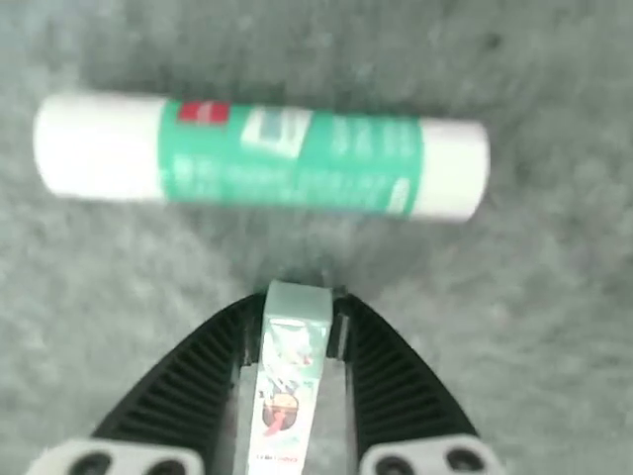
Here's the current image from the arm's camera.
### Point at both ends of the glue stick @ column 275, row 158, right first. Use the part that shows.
column 489, row 171 and column 33, row 143

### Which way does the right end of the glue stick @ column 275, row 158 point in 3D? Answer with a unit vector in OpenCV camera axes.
(1.00, 0.05, 0.06)

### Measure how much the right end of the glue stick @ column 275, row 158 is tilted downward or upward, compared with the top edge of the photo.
4 deg down.

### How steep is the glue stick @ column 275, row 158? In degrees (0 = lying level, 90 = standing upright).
1 deg.

